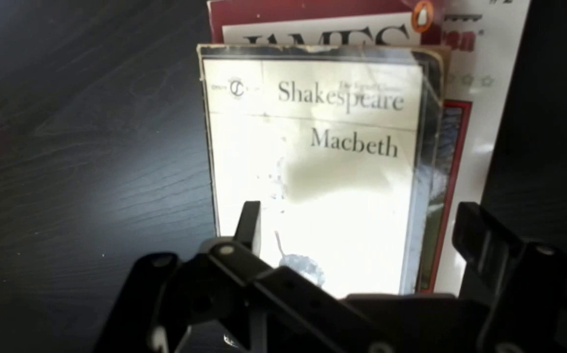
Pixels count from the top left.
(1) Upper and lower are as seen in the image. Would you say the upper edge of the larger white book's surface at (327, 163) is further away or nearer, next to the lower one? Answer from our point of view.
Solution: nearer
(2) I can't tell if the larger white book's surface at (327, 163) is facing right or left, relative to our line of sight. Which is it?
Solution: left
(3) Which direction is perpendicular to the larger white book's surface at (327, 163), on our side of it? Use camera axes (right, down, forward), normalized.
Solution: [-0.41, 0.33, -0.85]
